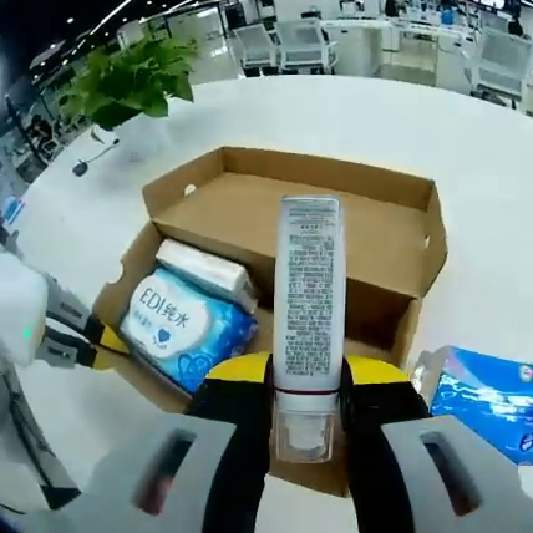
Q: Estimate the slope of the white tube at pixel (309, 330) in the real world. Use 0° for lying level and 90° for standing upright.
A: 31 degrees
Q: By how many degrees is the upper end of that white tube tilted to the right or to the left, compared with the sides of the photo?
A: to the right by 1 degree
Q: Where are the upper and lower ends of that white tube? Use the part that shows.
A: (311, 194) and (305, 463)
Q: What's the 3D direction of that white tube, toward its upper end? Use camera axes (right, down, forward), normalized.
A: (0.03, -1.00, 0.01)
